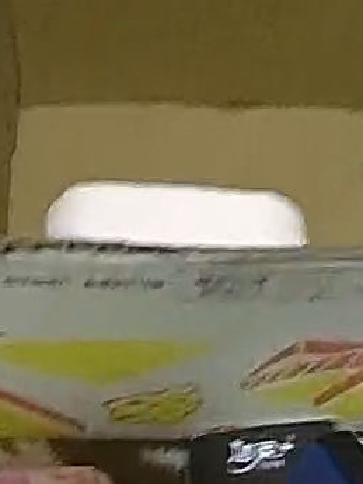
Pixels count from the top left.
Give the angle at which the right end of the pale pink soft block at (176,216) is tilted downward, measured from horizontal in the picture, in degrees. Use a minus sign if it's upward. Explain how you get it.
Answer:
Ends: right (305,223); left (45,209)
Result: 3
